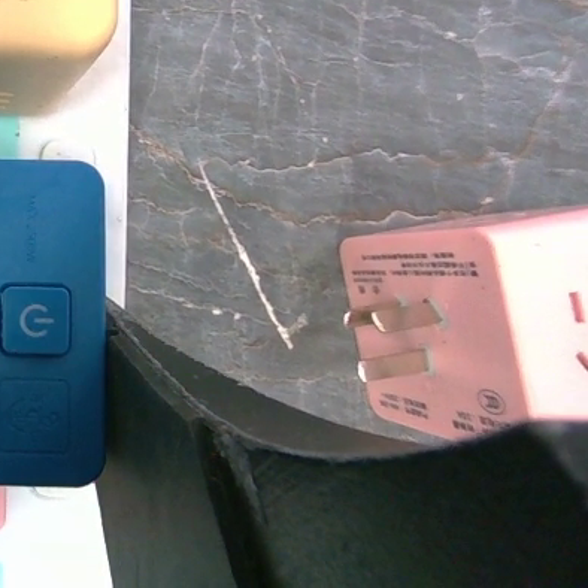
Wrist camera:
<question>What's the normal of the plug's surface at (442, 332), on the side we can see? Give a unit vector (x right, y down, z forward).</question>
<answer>x=-0.84, y=0.19, z=-0.51</answer>
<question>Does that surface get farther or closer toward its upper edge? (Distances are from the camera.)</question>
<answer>Closer.</answer>
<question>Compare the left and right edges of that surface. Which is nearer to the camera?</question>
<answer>The right edge.</answer>
